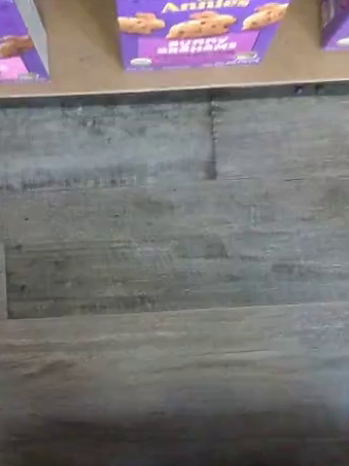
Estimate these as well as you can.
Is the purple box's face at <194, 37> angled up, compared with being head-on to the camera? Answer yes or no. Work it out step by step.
Normal (right, down, forward): [0.05, 1.00, -0.08]
Result: No

